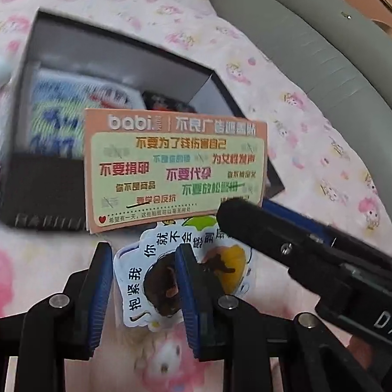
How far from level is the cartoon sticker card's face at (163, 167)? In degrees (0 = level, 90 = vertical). 39°.
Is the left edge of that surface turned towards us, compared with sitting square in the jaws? Yes.
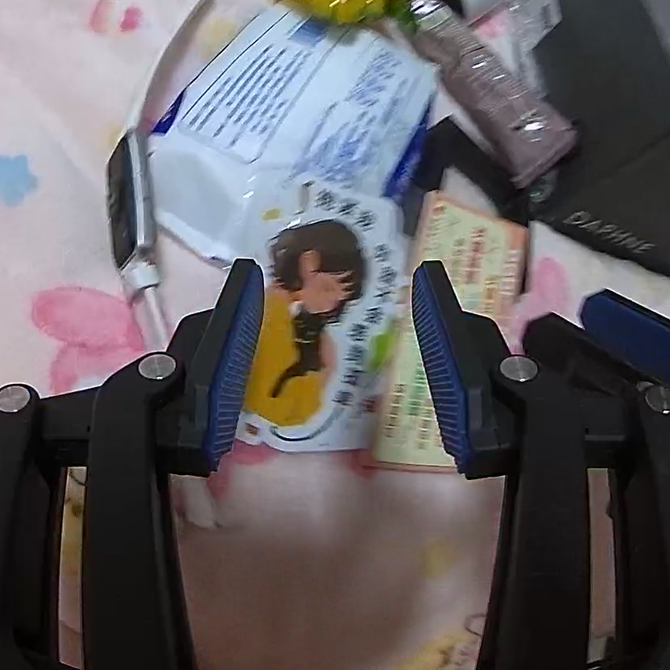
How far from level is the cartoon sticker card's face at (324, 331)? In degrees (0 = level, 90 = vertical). 15°.
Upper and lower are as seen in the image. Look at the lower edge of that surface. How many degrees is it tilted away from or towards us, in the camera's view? Away by 4°.
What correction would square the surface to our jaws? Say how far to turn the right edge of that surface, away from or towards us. Turn it towards us by 24°.
